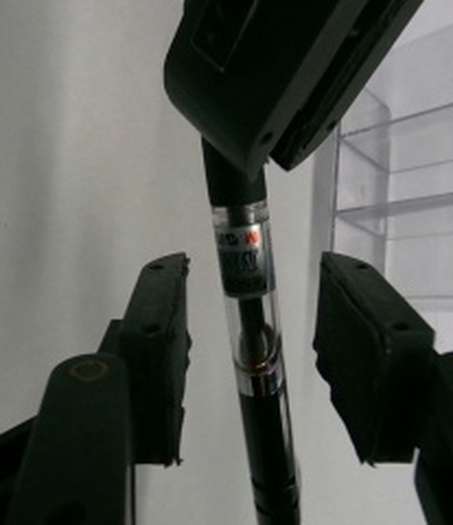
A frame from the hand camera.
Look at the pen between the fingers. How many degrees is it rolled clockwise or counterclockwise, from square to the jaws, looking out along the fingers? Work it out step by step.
Ends: upper (228, 139); lower (280, 523)
Axis, lower to upper (right, down, forward): x=-0.14, y=-0.95, z=-0.28
Fingers: x=-0.03, y=-0.30, z=0.95
Result: counterclockwise by 9 degrees
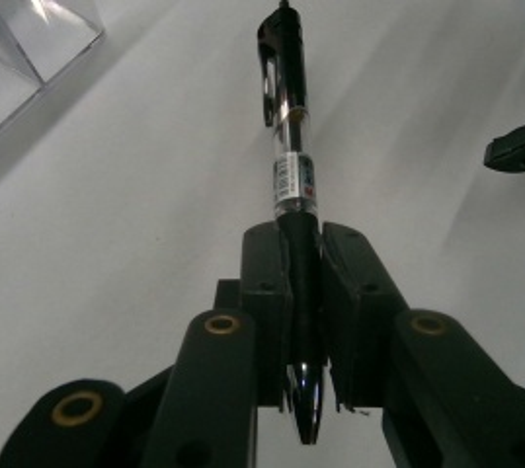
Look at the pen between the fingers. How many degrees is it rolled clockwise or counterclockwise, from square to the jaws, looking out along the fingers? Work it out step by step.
Ends: upper (280, 3); lower (313, 443)
Axis, lower to upper (right, down, forward): x=-0.03, y=-0.91, z=0.41
Fingers: x=-0.01, y=-0.32, z=0.95
Result: counterclockwise by 3 degrees
